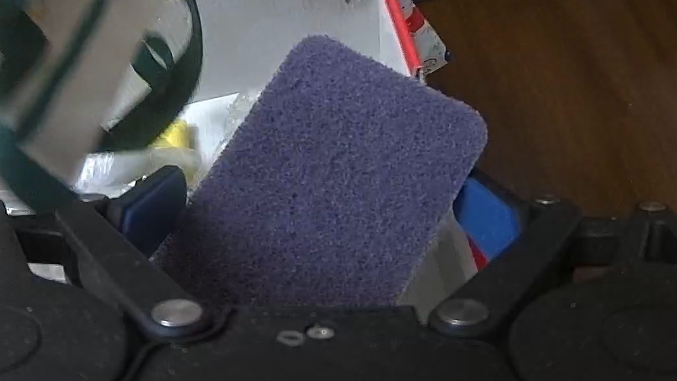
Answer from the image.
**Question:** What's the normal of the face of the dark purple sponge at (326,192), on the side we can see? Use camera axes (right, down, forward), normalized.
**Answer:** x=0.00, y=-0.10, z=-0.99

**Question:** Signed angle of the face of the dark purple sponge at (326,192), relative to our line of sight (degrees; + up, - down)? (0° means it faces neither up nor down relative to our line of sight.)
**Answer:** 5

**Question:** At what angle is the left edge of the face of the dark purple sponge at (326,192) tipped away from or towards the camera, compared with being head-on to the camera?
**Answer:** 1° away from the camera.

